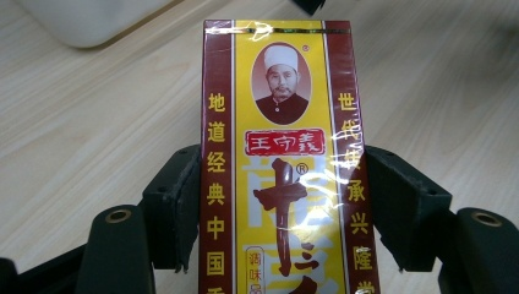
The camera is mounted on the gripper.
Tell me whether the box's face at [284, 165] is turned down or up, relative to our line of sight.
up
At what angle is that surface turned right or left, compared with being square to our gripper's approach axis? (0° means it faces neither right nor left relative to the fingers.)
3° right
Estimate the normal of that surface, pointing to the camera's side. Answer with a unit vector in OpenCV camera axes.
(0.05, -0.24, -0.97)
